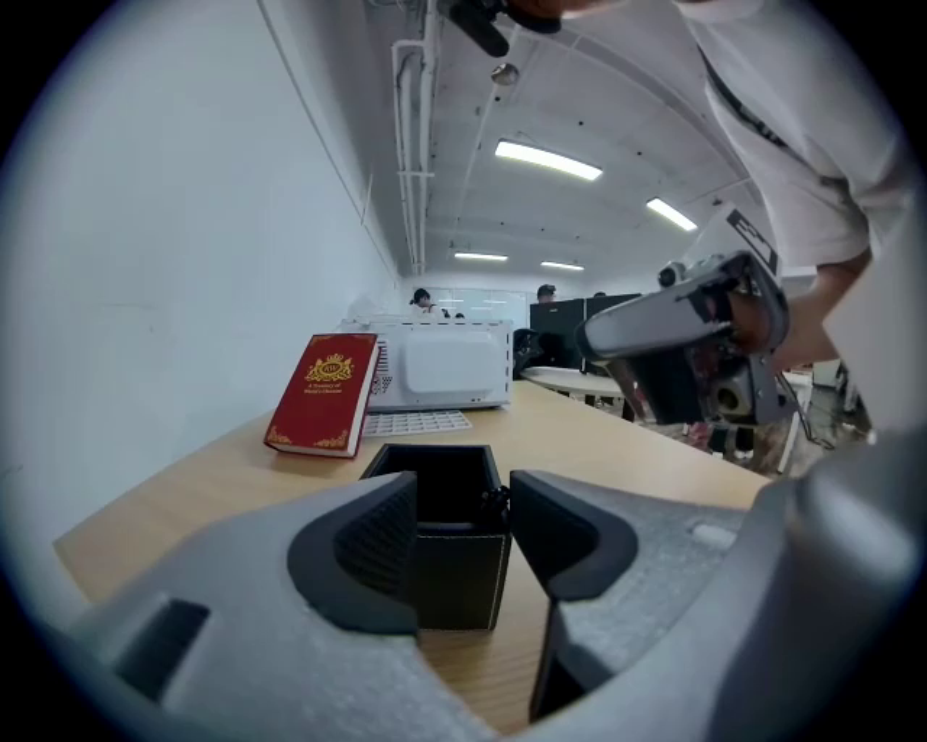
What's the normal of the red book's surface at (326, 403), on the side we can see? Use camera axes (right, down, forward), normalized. [0.04, -0.63, -0.77]
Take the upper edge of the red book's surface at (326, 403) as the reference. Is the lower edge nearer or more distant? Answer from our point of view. Nearer
